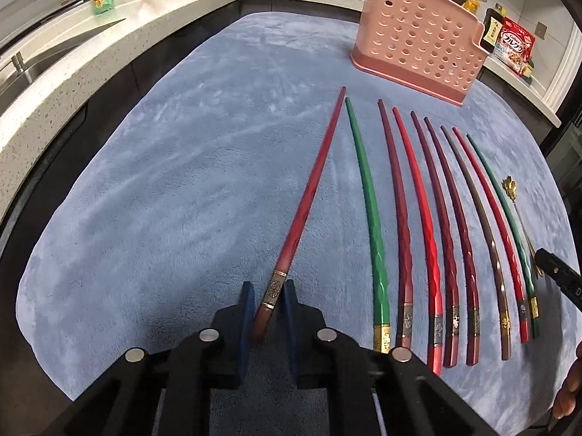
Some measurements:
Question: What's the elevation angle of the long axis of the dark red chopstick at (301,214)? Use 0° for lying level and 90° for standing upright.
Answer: 0 deg

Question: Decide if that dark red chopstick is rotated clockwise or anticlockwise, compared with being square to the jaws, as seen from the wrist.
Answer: clockwise

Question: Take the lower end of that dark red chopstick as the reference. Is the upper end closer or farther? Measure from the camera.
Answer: farther

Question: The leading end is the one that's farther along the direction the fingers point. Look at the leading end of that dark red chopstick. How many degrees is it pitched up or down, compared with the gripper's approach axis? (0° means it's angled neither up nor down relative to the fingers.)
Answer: 47 deg up

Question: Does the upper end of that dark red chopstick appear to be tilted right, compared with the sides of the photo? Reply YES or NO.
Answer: YES

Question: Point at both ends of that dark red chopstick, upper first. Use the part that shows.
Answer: (344,86) and (253,341)

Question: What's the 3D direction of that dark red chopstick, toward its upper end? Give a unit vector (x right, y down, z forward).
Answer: x=0.31, y=-0.81, z=0.50

